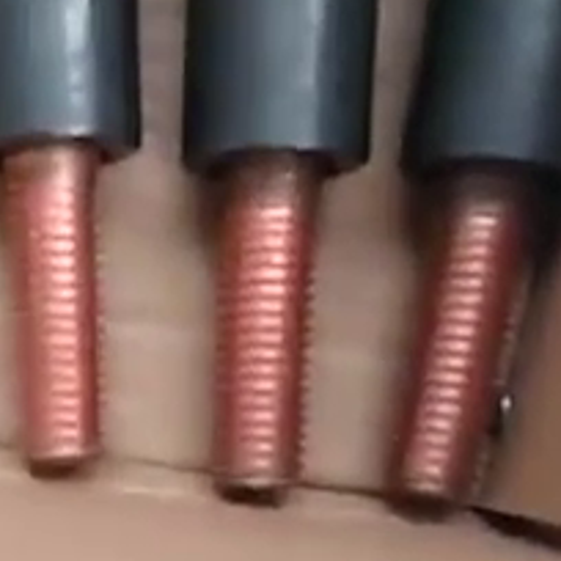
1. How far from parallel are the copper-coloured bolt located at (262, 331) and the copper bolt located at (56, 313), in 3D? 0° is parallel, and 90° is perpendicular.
3°
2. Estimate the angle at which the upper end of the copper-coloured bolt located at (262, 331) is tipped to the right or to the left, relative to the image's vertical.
right by 2°
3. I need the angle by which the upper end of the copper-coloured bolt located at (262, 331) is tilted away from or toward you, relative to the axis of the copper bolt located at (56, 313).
0°
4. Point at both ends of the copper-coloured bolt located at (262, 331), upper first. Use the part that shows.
(269, 152) and (254, 501)
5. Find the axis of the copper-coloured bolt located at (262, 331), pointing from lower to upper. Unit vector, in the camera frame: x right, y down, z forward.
x=0.02, y=-1.00, z=0.02
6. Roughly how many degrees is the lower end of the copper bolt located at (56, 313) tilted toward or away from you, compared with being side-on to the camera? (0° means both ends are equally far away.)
0°
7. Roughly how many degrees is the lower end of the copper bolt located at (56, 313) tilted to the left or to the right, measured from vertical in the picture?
right by 3°
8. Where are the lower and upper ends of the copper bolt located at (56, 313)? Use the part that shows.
(64, 473) and (48, 144)
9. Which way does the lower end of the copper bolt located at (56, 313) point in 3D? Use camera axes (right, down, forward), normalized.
x=0.04, y=1.00, z=-0.01
